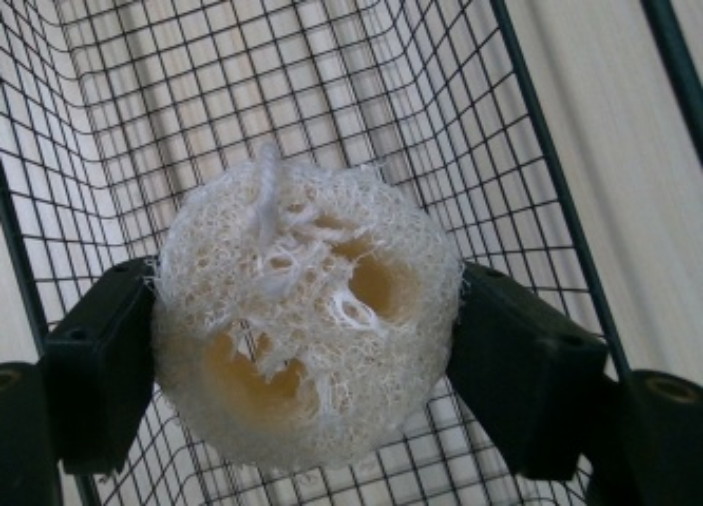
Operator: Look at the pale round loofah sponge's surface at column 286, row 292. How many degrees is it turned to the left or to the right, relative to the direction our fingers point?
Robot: To the right by 1 degree.
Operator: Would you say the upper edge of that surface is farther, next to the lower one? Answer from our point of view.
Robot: No.
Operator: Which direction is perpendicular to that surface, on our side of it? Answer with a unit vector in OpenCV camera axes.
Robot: x=0.22, y=0.19, z=-0.96
